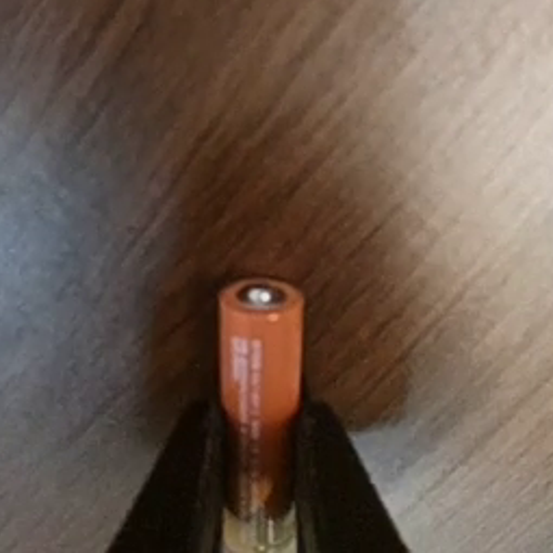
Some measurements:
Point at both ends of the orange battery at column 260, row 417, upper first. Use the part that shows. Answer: column 263, row 281 and column 256, row 552
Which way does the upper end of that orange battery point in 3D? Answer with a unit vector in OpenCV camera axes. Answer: [0.02, -0.95, -0.32]
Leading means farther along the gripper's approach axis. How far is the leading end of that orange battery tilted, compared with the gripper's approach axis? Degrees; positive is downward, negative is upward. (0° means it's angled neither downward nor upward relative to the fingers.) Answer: -67
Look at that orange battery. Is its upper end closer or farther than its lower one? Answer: closer
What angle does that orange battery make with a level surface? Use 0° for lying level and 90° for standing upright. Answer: 7 deg
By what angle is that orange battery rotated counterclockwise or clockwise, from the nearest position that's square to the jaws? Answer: CW by 1 deg
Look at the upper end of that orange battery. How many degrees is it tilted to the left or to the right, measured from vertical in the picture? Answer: right by 2 deg
